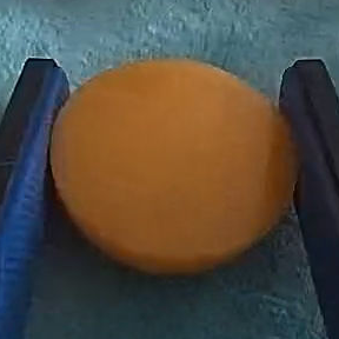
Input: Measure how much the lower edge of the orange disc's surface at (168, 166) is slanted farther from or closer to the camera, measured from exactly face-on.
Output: 23° closer.
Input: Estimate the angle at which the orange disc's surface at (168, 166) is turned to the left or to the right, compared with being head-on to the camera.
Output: 2° right.
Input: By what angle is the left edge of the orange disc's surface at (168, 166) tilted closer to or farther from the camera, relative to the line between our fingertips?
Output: 1° closer.
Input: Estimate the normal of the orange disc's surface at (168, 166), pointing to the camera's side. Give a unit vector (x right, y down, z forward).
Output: [0.04, -0.39, -0.92]
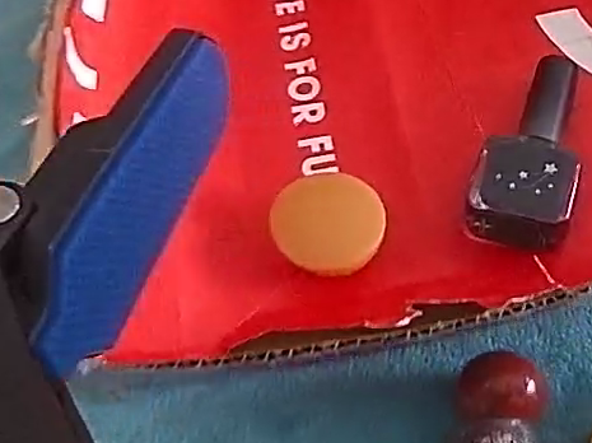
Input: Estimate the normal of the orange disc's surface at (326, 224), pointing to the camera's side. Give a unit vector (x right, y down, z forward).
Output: [-0.14, -0.47, -0.87]
